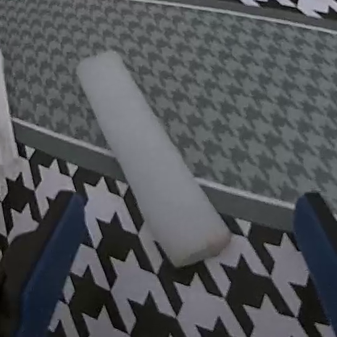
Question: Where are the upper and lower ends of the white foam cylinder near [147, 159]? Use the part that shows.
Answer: [93, 54] and [205, 261]

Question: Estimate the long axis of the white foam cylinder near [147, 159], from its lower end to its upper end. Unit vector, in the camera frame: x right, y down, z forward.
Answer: (-0.42, -0.74, 0.53)

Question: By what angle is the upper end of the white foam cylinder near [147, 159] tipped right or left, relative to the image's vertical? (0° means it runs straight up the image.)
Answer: Left by 28°.

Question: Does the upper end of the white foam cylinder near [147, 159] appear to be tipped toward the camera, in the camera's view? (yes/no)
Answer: No.

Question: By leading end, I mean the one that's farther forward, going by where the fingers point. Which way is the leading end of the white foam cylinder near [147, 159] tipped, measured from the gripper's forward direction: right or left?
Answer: Left.

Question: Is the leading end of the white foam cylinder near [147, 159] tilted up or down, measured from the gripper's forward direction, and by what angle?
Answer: Up by 30°.

